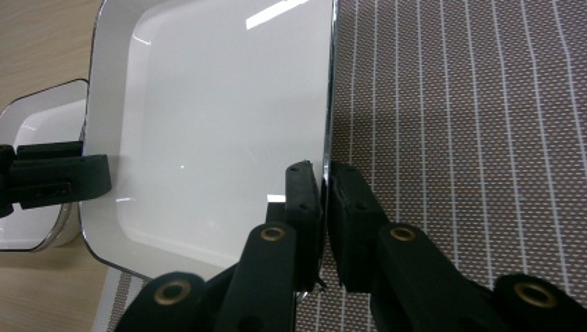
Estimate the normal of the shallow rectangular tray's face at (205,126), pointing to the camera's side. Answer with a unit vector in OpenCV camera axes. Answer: x=-0.41, y=-0.10, z=-0.91
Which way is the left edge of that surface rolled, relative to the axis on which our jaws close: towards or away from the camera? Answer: away
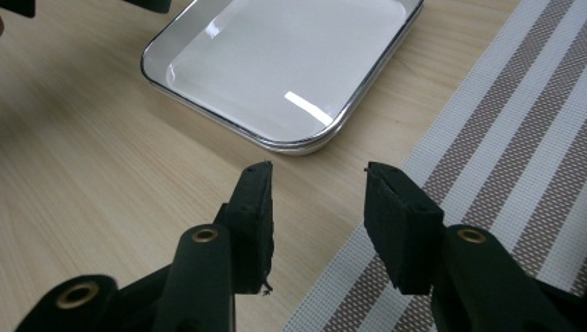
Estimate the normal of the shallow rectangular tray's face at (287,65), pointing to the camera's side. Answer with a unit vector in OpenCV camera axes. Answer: x=-0.19, y=-0.44, z=-0.88
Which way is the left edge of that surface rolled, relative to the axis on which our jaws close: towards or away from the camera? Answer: away
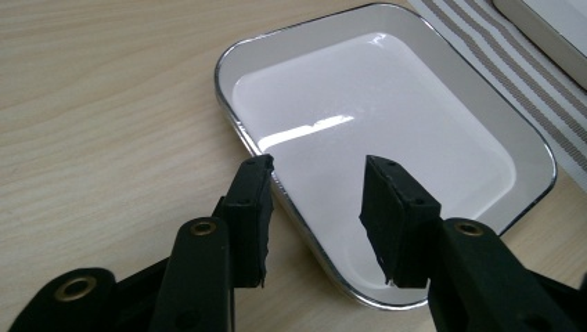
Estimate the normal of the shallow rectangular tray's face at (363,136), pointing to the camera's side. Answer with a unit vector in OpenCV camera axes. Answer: x=0.18, y=-0.44, z=-0.88
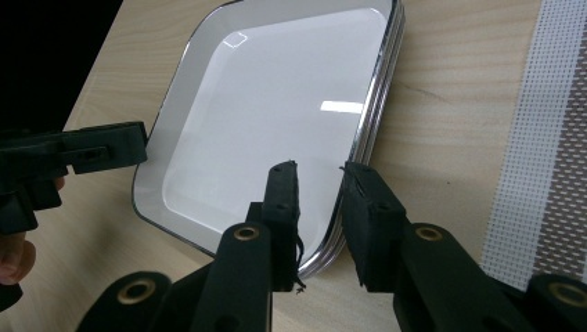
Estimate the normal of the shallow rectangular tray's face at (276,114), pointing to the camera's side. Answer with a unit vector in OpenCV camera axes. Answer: x=-0.53, y=-0.28, z=-0.80
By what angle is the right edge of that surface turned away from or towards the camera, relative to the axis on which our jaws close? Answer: towards by 32°
